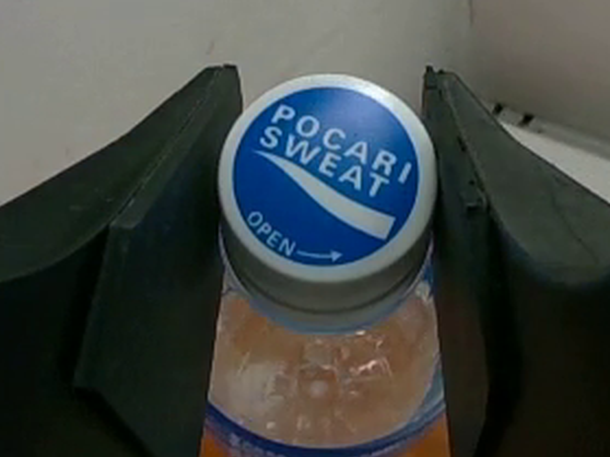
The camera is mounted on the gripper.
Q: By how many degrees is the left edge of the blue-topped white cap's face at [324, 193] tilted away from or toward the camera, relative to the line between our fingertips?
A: 3° toward the camera
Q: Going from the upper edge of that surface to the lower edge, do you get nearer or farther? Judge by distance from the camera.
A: nearer
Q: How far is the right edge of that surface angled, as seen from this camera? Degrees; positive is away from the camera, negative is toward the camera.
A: 1
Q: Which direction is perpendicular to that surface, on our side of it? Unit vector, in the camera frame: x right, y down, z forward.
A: x=0.00, y=-0.31, z=-0.95
